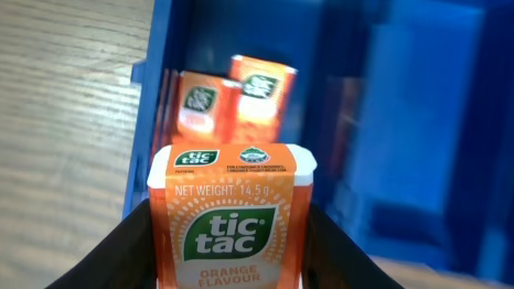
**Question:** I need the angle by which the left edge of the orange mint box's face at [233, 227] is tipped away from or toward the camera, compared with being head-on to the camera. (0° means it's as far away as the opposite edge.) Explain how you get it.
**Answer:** Normal (right, down, forward): [0.14, 0.45, -0.88]
Result: 6° toward the camera

